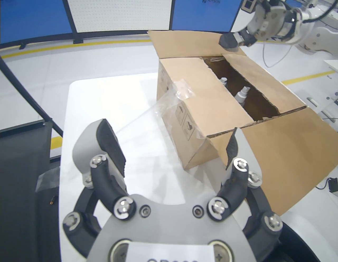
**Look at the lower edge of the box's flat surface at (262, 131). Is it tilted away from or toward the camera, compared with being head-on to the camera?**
toward the camera

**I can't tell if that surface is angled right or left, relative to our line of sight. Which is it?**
right

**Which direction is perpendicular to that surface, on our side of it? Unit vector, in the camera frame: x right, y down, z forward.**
x=0.10, y=-0.56, z=-0.82

